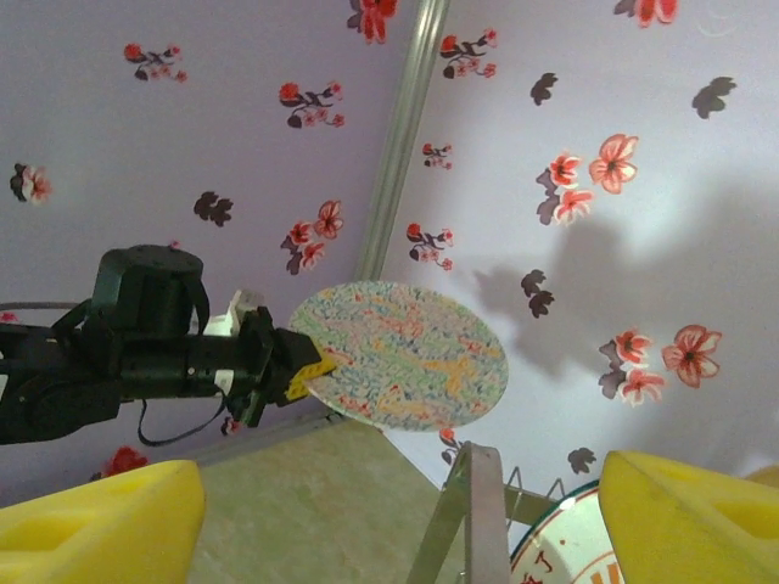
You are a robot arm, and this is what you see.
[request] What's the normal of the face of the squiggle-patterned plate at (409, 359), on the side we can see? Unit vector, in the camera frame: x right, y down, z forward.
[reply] (0.16, -0.83, -0.54)
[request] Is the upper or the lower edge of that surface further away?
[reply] The upper edge
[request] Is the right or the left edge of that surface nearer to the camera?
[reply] The left edge
